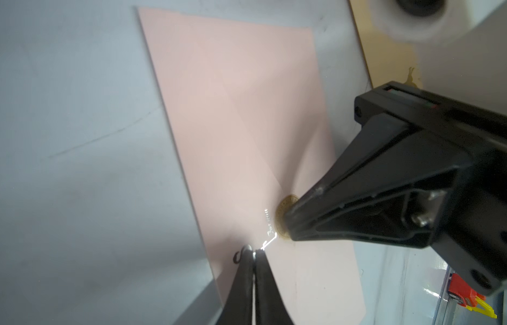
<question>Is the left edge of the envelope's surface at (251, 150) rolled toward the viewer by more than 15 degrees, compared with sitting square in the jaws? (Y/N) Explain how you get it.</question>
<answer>Normal (right, down, forward): [0.52, 0.01, -0.86]
Line between the fingertips: [1.00, 0.00, -0.01]
Result: Y</answer>
